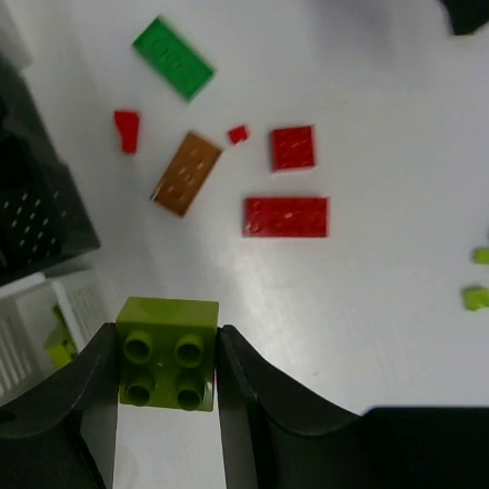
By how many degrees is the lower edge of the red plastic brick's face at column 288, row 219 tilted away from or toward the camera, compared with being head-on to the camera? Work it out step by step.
Normal (right, down, forward): (0.10, -0.04, -0.99)
Result: 5 deg toward the camera
